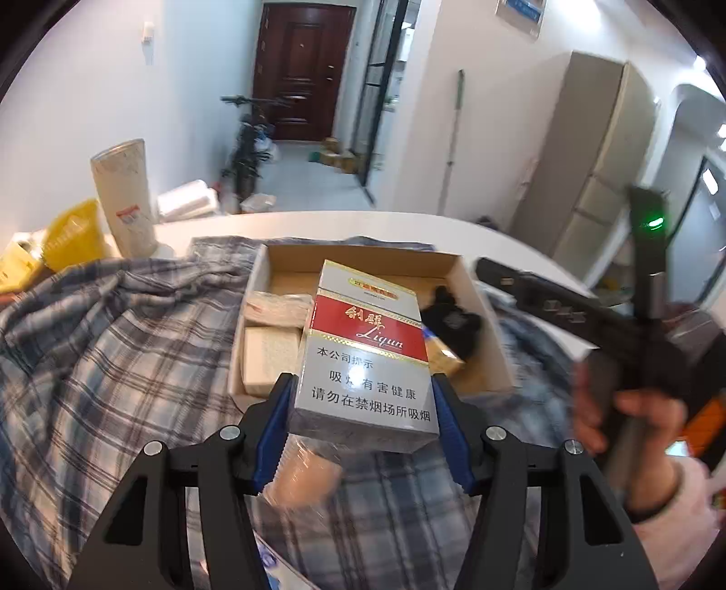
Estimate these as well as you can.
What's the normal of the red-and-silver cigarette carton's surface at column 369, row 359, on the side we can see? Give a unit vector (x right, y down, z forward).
[0.36, -0.71, -0.61]

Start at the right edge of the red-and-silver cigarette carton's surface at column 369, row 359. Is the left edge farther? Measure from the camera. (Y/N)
N

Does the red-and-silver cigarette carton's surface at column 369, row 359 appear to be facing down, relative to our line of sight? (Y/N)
N

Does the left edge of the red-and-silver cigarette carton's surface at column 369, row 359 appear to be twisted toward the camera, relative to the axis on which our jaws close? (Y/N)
Y

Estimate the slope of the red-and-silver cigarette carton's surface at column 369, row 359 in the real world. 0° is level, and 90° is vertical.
11 deg

